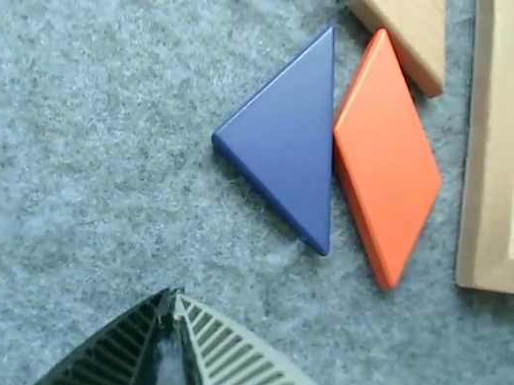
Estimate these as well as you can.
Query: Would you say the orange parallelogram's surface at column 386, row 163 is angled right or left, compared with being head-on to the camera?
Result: Right
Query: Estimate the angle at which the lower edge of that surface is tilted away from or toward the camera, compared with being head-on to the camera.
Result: Toward by 11°
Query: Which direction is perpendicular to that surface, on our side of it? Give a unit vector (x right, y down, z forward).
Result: [0.19, -0.12, -0.97]
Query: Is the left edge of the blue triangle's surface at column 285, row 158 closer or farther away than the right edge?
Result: Closer
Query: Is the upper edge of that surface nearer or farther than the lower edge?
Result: Farther
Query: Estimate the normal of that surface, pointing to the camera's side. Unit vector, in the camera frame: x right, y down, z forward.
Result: [0.18, -0.12, -0.98]
